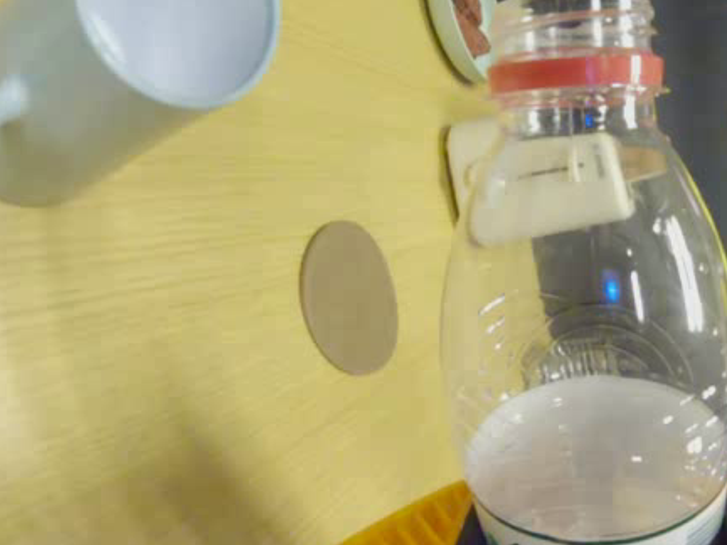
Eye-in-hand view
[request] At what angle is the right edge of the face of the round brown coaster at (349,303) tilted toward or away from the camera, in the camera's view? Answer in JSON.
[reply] {"direction": "away", "degrees": 52}
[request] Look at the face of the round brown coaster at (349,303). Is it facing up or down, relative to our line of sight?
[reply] Up
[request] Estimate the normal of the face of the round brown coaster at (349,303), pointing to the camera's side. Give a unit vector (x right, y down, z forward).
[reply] x=0.80, y=-0.20, z=-0.57
